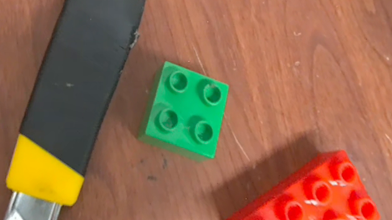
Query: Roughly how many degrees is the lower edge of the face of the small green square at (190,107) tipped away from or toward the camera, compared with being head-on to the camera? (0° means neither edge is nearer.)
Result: 11° toward the camera
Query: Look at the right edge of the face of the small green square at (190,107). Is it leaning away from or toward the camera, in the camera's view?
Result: away from the camera
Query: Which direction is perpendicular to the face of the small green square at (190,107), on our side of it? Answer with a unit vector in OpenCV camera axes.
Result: x=0.27, y=-0.17, z=-0.95
